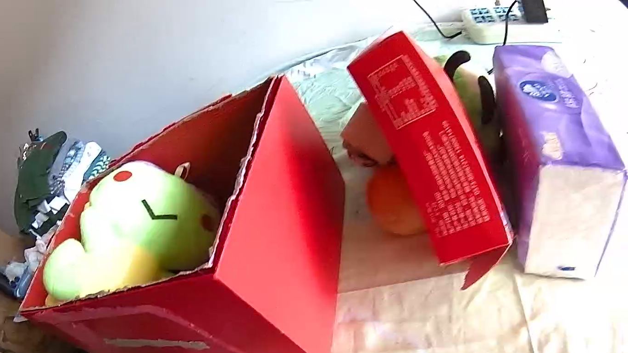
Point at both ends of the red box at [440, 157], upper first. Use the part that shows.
[377, 41] and [484, 282]

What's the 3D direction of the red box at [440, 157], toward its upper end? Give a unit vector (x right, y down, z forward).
(-0.36, -0.90, 0.23)

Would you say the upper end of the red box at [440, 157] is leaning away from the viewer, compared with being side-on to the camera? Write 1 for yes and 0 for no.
1

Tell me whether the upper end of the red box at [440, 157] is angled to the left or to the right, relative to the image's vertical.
Left

